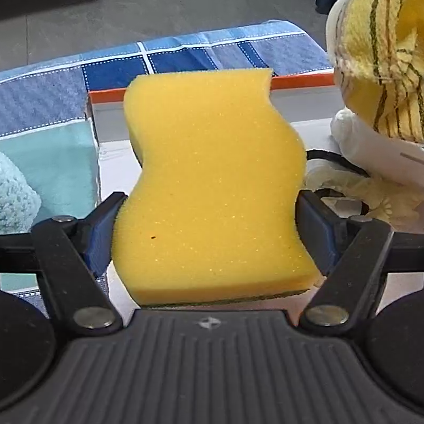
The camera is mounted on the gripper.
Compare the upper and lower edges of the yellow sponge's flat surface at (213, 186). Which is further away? upper
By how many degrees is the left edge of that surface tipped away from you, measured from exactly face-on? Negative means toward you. -3
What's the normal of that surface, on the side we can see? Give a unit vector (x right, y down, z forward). [0.03, -0.47, -0.88]
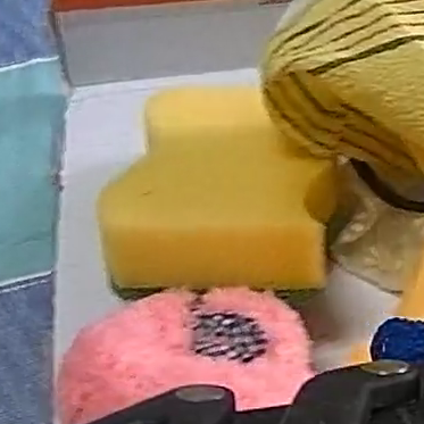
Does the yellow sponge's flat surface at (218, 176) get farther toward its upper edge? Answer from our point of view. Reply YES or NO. YES
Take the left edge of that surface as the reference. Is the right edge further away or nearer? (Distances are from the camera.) nearer
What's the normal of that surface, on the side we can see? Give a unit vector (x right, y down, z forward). [-0.10, -0.78, -0.61]
